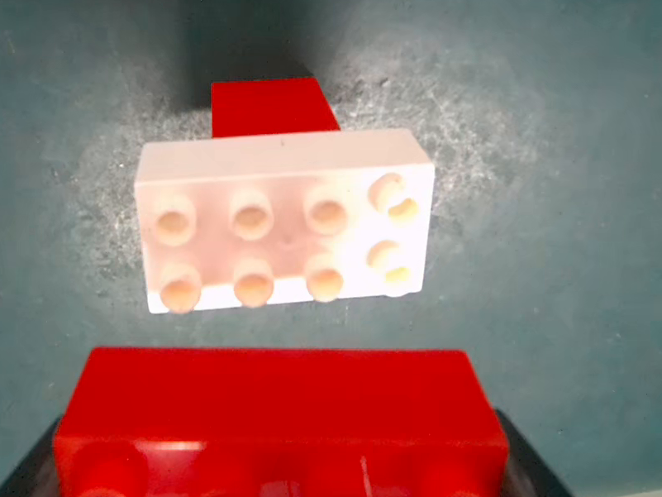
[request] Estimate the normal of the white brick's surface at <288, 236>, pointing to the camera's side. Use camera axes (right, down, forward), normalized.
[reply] x=0.16, y=0.51, z=-0.84
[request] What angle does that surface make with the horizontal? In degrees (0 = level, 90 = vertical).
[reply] 3°.
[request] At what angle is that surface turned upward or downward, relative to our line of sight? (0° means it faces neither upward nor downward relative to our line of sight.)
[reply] 30° downward.
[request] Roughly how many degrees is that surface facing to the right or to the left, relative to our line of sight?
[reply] 6° to the right.
